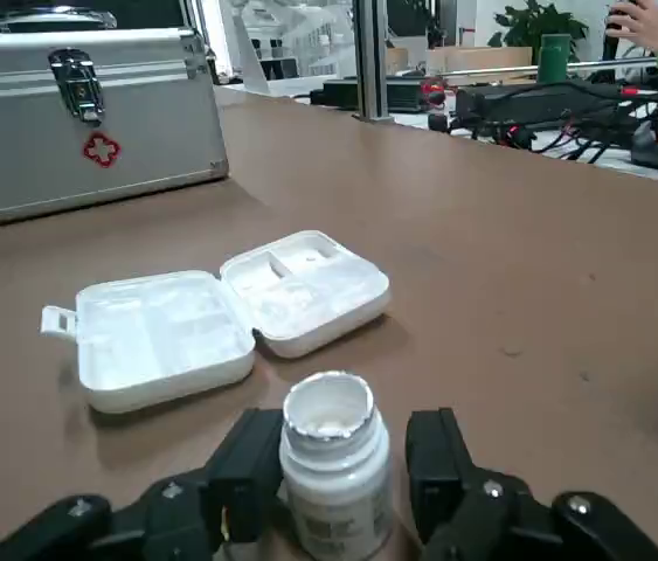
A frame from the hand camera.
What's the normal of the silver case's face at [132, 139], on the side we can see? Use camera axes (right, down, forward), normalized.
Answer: x=0.47, y=0.39, z=-0.79
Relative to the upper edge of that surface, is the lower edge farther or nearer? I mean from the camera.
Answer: farther
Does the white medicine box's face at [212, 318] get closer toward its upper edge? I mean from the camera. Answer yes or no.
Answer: no
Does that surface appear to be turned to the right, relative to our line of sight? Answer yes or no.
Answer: no
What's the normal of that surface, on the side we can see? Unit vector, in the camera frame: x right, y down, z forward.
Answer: x=-0.10, y=-0.88, z=-0.47
